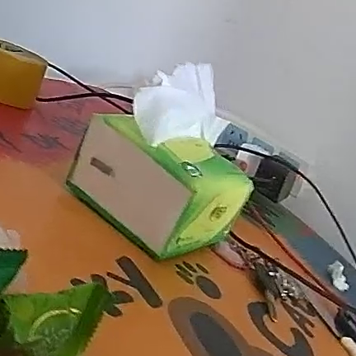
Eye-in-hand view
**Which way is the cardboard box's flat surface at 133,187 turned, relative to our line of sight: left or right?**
Left

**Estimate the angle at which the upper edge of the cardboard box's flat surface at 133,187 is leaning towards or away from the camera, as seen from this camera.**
4 degrees towards the camera

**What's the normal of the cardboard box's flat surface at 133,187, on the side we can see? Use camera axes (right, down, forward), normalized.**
x=-0.42, y=0.04, z=-0.91

